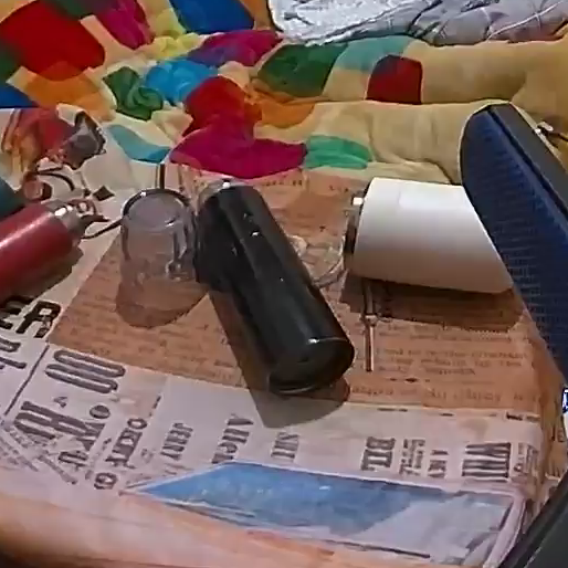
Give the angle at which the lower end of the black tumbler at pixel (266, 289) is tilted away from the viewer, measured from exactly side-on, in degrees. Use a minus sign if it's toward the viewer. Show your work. Ends: lower (318, 390); upper (215, 186)
Axis, upper to lower (right, down, forward): [0.36, 0.68, -0.65]
Result: -42
